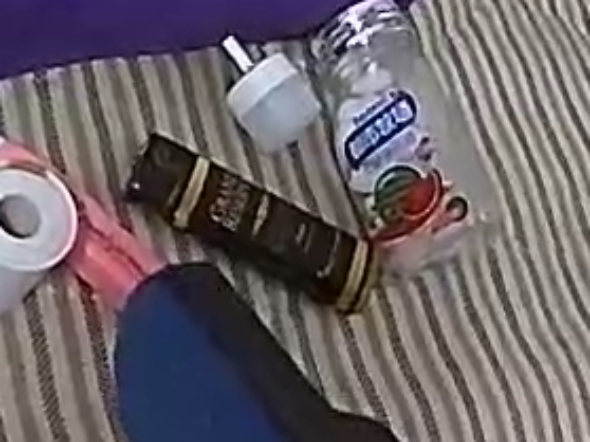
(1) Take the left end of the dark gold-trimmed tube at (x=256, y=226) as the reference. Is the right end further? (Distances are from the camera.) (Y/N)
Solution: Y
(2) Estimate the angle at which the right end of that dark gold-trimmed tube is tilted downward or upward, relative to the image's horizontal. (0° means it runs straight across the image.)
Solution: 28° down
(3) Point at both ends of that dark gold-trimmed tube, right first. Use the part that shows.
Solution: (x=374, y=290) and (x=136, y=162)
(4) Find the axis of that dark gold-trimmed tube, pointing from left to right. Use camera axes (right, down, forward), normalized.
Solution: (0.85, 0.45, 0.26)
